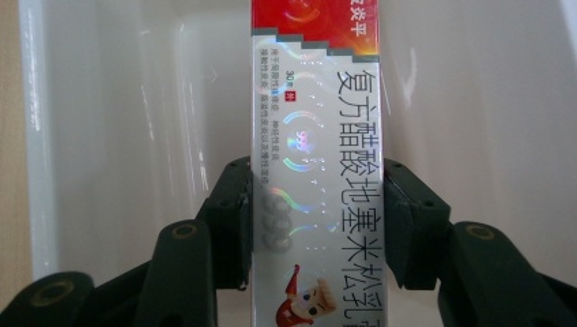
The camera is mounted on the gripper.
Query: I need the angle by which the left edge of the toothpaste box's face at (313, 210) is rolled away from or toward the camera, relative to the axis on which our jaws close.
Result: 3° away from the camera
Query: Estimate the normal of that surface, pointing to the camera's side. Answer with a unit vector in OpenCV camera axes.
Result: [-0.04, -0.11, -0.99]
